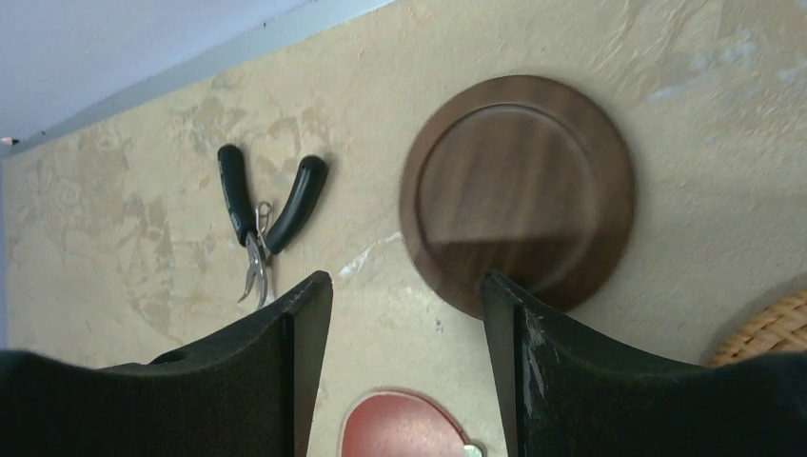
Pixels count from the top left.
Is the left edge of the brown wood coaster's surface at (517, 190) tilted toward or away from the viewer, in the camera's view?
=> Away.
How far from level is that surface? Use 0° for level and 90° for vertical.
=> 6 deg.
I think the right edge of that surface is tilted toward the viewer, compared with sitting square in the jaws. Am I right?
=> Yep.
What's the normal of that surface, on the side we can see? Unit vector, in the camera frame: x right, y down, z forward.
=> [-0.48, 0.00, -0.87]
